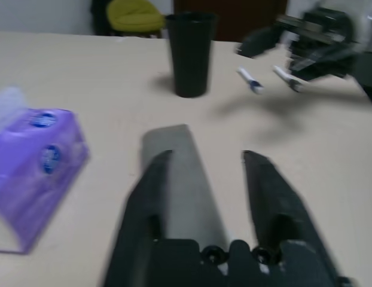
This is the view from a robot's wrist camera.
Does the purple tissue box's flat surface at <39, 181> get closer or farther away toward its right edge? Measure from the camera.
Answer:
farther away
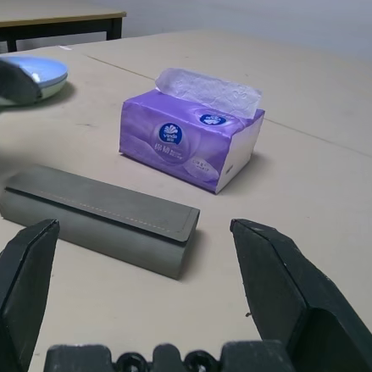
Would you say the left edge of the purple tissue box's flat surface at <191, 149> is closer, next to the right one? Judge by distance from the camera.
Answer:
nope
